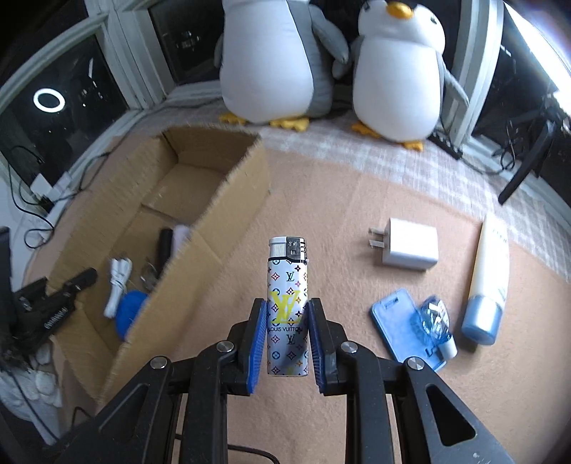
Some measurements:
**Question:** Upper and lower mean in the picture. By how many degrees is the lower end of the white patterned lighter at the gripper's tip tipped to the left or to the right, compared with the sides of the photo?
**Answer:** to the left by 1°

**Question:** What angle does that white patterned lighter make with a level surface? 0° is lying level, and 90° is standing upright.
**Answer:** 8°

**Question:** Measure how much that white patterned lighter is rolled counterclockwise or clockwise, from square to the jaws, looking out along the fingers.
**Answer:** clockwise by 1°

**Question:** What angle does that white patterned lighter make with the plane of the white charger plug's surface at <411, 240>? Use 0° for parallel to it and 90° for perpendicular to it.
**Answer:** 6°

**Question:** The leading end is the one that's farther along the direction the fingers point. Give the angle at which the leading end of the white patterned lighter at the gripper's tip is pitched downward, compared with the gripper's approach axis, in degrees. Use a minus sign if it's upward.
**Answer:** -55

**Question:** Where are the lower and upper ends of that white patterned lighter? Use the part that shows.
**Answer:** <287, 377> and <289, 236>

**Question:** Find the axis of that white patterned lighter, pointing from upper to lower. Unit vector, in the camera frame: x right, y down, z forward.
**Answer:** (-0.02, 0.91, -0.41)

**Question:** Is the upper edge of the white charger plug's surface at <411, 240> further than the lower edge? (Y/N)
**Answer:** Y

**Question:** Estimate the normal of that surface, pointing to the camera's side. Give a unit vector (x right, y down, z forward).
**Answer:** (-0.10, -0.50, -0.86)

